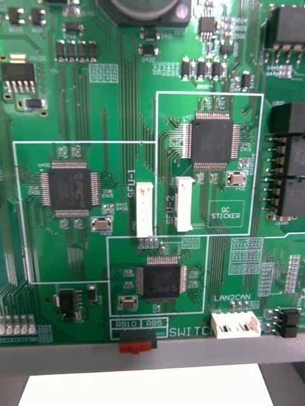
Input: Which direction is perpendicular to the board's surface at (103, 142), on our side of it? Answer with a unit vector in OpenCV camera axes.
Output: [0.08, 0.24, -0.97]
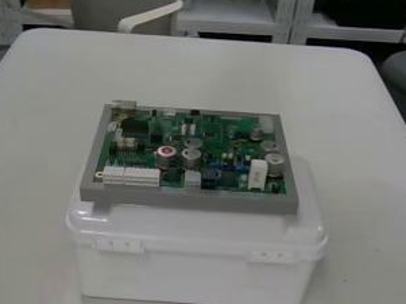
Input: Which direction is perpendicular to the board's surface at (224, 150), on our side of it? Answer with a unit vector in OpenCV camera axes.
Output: [0.05, -0.82, -0.58]
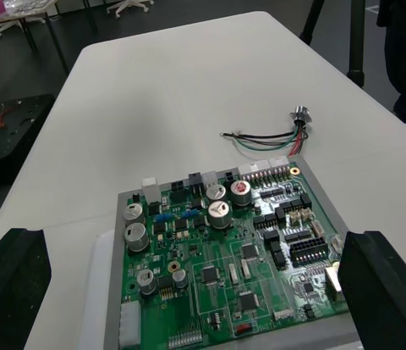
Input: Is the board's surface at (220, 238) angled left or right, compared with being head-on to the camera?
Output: left
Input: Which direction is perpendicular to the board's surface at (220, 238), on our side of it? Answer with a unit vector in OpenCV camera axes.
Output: [-0.15, -0.71, -0.69]
